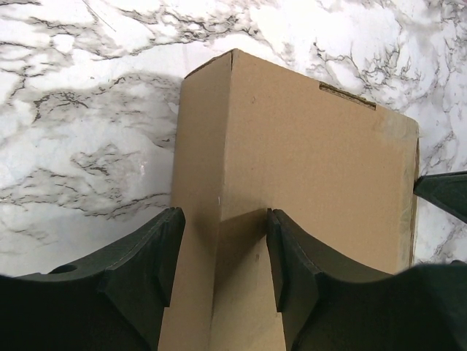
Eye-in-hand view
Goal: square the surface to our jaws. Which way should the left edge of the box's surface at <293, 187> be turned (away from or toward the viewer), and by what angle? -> Turn it away from the viewer by 33 degrees.
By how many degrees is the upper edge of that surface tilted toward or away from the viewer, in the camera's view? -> Toward by 5 degrees.
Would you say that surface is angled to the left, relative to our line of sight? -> No.
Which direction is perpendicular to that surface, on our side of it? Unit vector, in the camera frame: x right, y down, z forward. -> (0.54, 0.02, -0.84)
